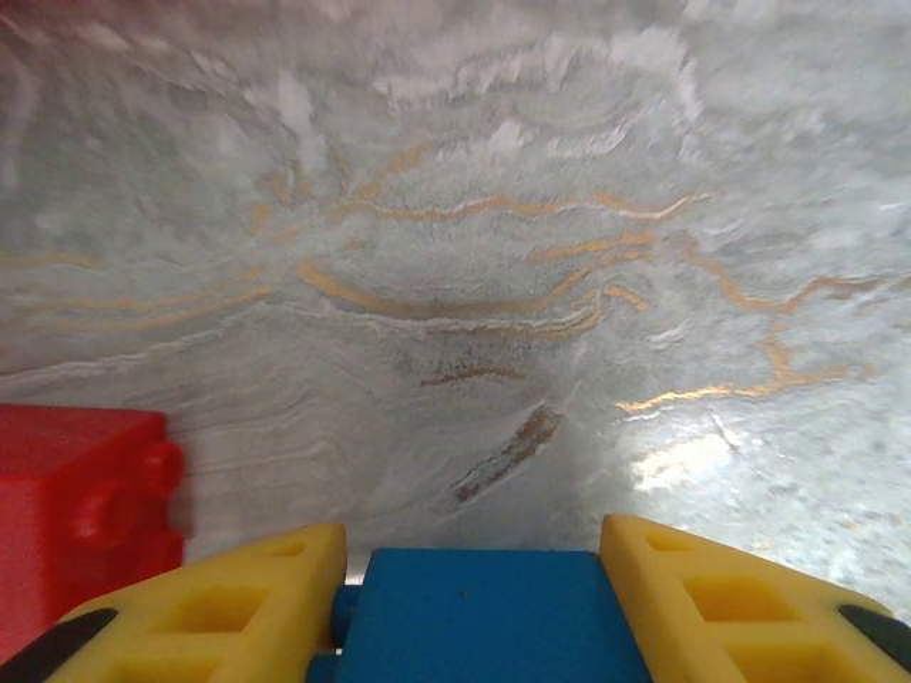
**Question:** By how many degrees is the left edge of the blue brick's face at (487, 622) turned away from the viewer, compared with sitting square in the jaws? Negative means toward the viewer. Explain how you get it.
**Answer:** Normal (right, down, forward): [-0.01, -0.96, -0.28]
Line between the fingertips: [1.00, 0.00, -0.03]
Result: 0

